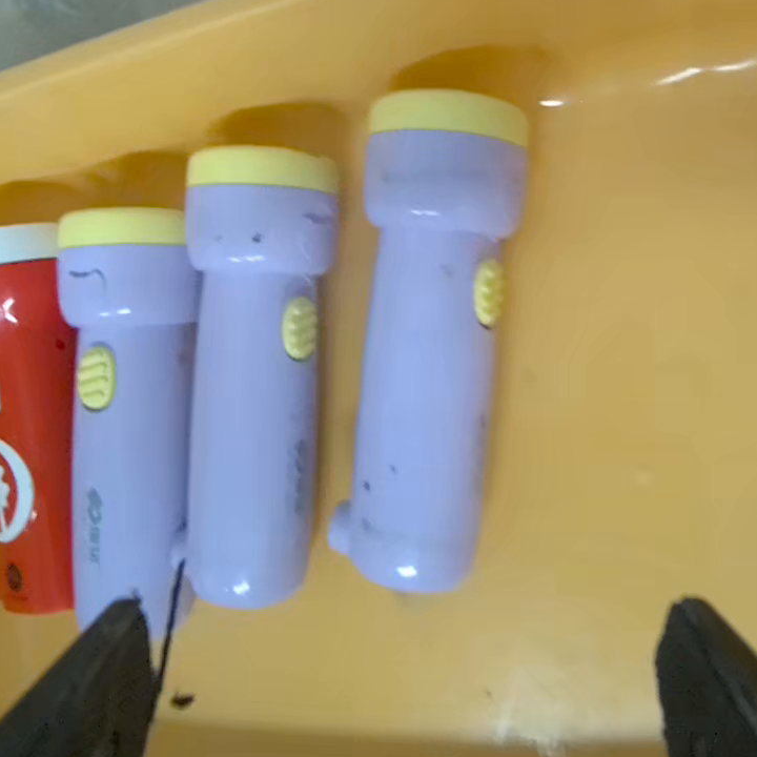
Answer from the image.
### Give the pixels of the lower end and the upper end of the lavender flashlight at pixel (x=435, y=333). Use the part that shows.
(x=410, y=592) and (x=457, y=91)

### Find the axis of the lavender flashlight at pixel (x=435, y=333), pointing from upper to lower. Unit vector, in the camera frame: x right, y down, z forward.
(-0.10, 0.98, 0.15)

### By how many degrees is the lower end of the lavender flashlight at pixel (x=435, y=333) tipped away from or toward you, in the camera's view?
5° away.

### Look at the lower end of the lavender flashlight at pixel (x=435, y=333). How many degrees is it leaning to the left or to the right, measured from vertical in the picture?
5° left.

